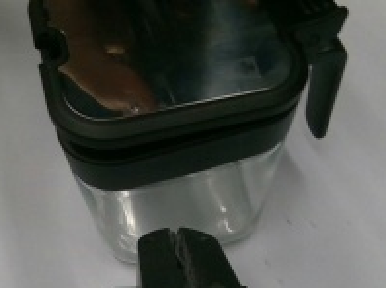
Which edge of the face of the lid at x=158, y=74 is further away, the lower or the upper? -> upper
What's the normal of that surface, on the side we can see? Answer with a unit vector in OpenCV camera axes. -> [0.06, -0.60, -0.80]
